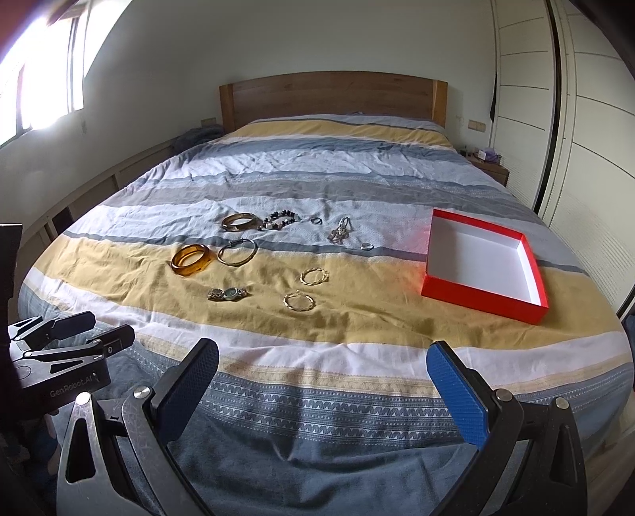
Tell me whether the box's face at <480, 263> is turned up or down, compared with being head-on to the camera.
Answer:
up
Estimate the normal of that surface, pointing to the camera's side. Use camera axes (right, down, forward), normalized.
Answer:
(-0.07, -0.77, -0.64)
